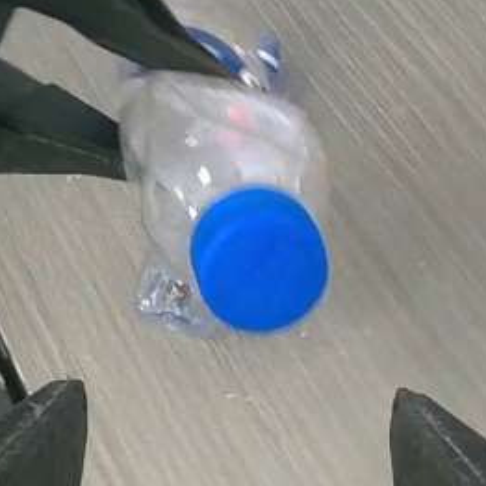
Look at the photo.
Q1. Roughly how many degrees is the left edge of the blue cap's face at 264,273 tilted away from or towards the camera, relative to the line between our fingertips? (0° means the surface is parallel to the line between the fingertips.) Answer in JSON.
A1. {"direction": "towards", "degrees": 1}

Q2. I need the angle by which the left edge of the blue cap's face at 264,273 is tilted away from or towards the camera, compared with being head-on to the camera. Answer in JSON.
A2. {"direction": "towards", "degrees": 2}

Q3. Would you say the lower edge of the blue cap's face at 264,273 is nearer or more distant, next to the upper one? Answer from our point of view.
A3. more distant

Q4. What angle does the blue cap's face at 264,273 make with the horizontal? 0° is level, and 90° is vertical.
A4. 38°

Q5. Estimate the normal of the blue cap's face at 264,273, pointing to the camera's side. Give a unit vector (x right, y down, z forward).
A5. [0.01, 0.27, -0.96]

